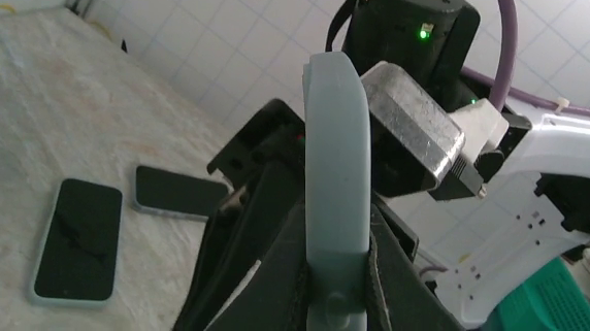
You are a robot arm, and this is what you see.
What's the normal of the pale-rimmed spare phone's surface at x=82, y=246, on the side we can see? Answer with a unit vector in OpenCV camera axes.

(0.57, -0.65, -0.50)

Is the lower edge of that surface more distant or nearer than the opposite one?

nearer

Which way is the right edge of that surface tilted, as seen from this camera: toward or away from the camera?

away

